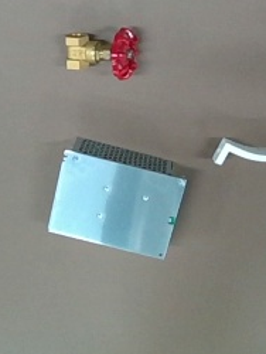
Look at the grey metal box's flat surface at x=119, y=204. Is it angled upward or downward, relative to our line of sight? downward
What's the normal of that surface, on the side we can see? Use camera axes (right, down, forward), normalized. [-0.08, 0.42, -0.90]
